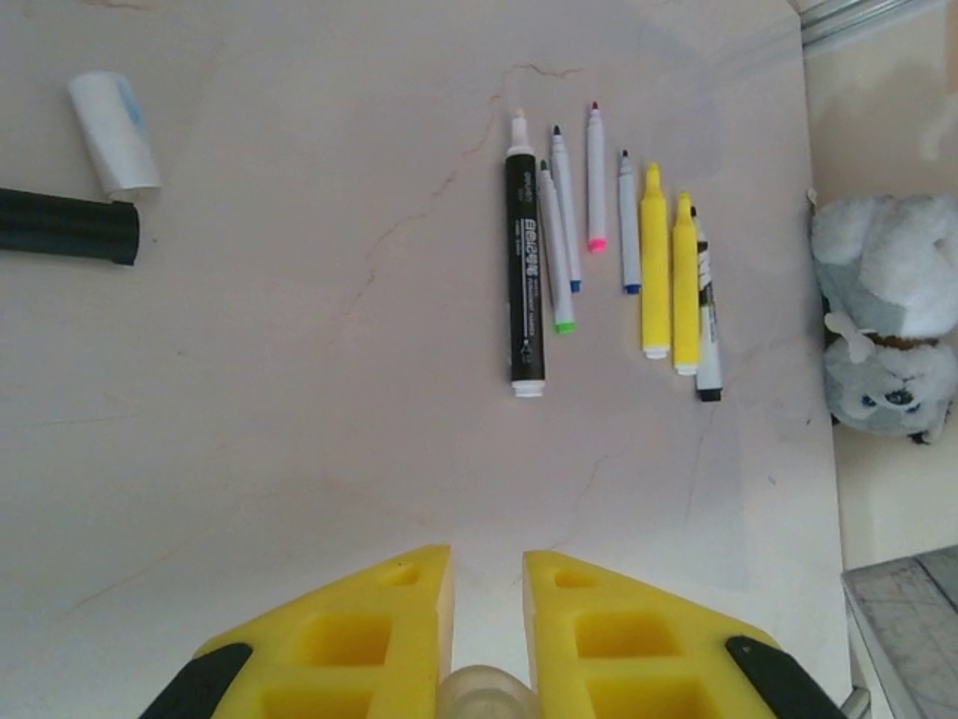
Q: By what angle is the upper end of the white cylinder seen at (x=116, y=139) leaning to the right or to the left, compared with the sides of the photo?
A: 18 deg to the left
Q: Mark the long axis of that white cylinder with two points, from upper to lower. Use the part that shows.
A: (x=94, y=72) and (x=135, y=200)
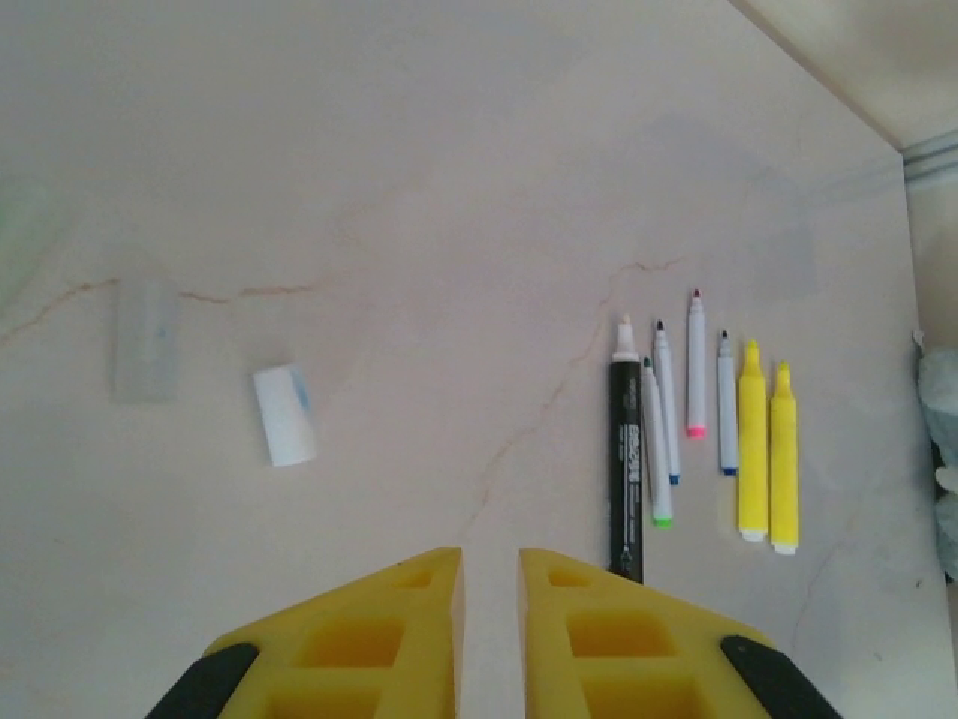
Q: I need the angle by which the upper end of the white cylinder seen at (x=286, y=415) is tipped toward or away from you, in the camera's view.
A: 3 deg toward me
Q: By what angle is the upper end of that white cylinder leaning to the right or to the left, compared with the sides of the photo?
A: 14 deg to the left
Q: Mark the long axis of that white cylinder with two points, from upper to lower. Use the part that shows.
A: (x=274, y=367) and (x=298, y=463)
